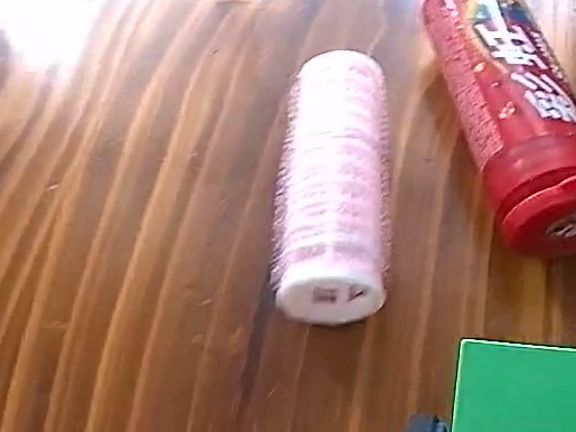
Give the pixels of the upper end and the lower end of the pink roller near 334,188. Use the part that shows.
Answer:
343,50 and 331,327
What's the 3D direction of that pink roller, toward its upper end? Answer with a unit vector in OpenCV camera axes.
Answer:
[0.06, -0.86, 0.51]
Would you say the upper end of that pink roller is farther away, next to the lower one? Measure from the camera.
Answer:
Yes
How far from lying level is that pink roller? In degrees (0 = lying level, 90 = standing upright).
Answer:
2°
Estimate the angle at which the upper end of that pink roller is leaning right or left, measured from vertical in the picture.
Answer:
Right by 2°
